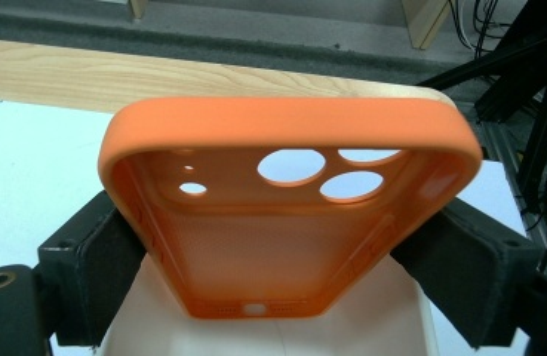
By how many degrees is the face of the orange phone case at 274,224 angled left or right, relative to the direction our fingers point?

0 degrees

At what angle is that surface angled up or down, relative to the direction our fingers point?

35 degrees down

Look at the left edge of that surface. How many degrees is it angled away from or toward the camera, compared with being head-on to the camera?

7 degrees toward the camera

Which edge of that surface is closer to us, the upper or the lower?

The upper edge

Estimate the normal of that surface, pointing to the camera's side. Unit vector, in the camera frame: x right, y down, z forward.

[0.07, 0.80, -0.60]

